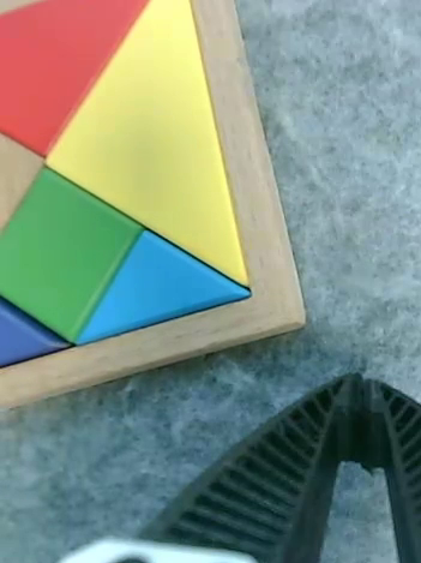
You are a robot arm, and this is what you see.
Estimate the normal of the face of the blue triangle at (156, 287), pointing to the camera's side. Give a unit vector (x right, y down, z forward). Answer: [-0.44, -0.12, -0.89]
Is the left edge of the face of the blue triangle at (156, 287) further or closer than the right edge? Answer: further
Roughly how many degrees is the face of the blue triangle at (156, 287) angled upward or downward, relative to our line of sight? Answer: 7° up
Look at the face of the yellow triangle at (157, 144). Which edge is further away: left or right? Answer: left
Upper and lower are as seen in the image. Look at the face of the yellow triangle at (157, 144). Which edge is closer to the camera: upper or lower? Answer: lower
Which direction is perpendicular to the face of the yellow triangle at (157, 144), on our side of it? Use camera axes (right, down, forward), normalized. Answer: [-0.43, -0.16, -0.89]
